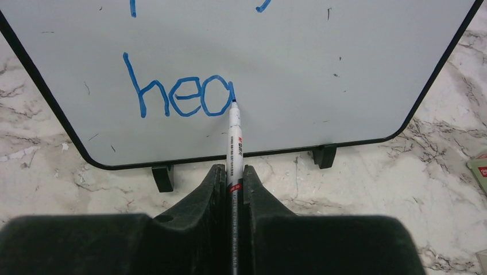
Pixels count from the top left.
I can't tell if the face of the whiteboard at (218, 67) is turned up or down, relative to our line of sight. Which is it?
down
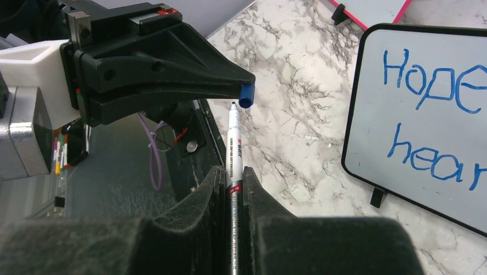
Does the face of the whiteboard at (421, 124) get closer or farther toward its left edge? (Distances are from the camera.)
farther
